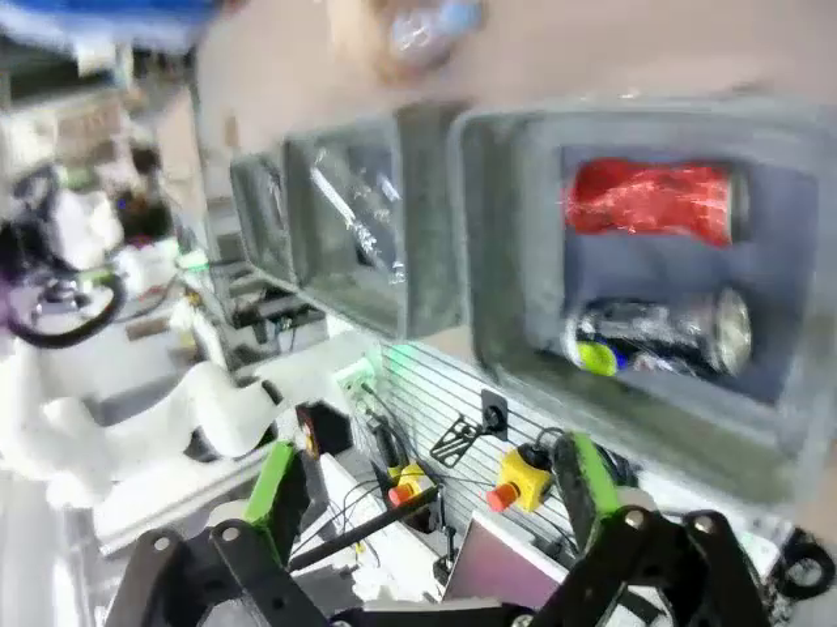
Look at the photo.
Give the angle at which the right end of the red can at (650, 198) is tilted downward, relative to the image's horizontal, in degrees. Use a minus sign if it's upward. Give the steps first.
Ends: right (732, 206); left (566, 193)
Result: 4
